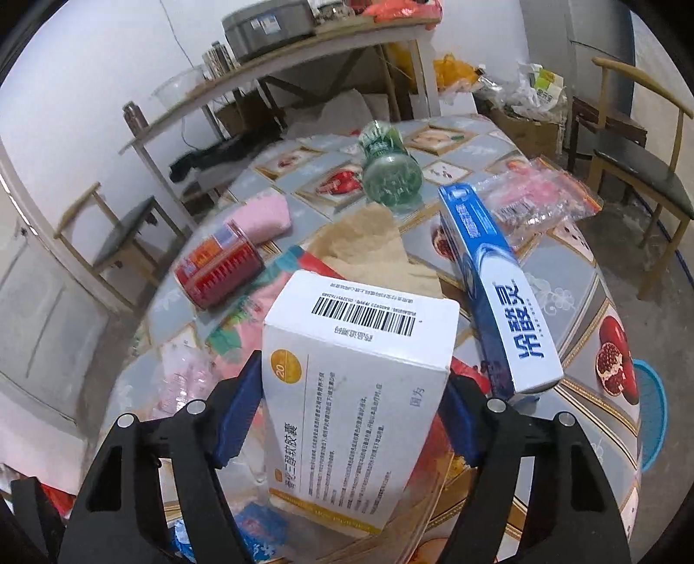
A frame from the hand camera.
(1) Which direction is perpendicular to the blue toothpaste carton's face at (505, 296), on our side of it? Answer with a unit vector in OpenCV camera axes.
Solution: x=-0.31, y=-0.61, z=-0.73
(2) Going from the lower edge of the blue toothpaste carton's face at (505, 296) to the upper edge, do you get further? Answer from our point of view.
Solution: Yes.
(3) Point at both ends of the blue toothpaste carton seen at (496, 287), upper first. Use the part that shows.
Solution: (446, 184) and (529, 396)
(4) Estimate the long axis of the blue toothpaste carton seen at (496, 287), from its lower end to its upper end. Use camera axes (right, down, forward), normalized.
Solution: x=0.00, y=-0.78, z=0.63
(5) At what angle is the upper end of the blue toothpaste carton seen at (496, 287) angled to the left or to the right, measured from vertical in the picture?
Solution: 21° to the left.
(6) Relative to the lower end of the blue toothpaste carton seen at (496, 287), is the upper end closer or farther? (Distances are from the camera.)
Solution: Farther.
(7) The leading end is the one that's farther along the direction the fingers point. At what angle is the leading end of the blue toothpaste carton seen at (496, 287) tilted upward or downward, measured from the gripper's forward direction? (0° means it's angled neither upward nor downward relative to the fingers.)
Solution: 37° upward.
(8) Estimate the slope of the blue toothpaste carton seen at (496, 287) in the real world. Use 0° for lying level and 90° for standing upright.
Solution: 2°.
